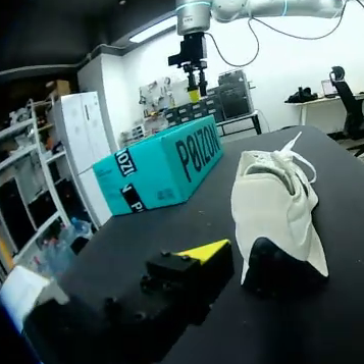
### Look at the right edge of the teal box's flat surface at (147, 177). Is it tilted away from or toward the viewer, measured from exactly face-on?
Toward

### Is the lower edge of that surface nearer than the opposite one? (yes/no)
No

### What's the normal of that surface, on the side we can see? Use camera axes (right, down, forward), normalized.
x=-0.38, y=0.41, z=-0.83

